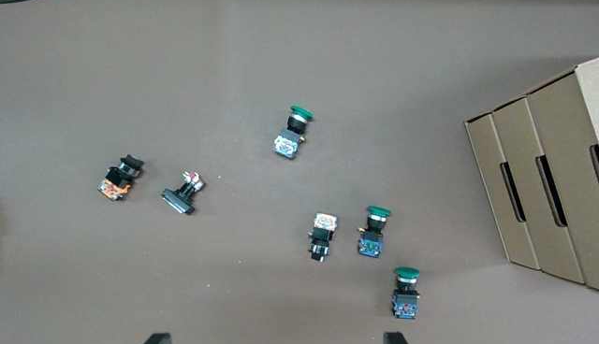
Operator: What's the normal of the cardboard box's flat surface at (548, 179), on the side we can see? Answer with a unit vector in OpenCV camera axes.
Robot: [-0.95, 0.32, 0.02]
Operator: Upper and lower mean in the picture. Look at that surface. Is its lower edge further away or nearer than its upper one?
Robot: Further away.
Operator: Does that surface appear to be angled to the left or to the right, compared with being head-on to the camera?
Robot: Left.
